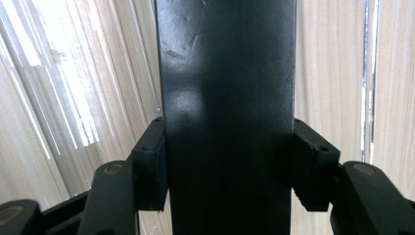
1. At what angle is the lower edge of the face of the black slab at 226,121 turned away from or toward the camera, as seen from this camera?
10° away from the camera
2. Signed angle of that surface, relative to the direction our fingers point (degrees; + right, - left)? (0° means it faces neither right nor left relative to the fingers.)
0
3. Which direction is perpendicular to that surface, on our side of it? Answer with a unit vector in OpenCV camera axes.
x=0.01, y=0.15, z=-0.99
